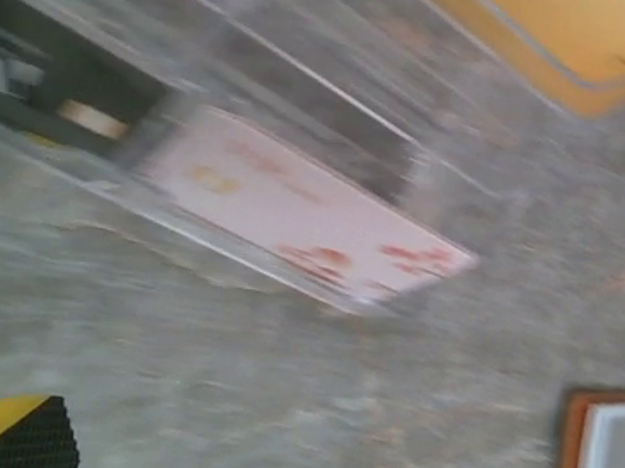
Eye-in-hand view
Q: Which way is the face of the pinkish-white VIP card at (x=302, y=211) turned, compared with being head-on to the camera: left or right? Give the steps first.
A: Normal (right, down, forward): [-0.17, 0.85, -0.50]
Result: Left
